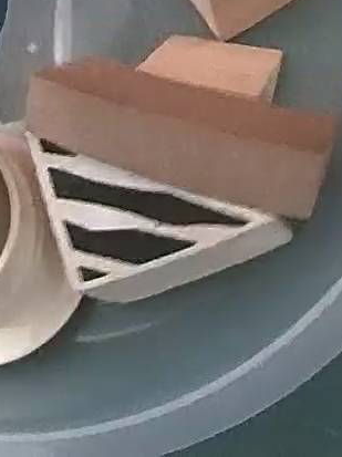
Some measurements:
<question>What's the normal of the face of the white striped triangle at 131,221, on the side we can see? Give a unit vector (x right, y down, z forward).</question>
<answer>x=-0.22, y=-0.17, z=-0.96</answer>
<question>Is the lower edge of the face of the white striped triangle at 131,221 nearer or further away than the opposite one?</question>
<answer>nearer</answer>
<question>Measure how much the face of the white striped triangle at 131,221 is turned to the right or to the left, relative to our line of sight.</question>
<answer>left by 16 degrees</answer>
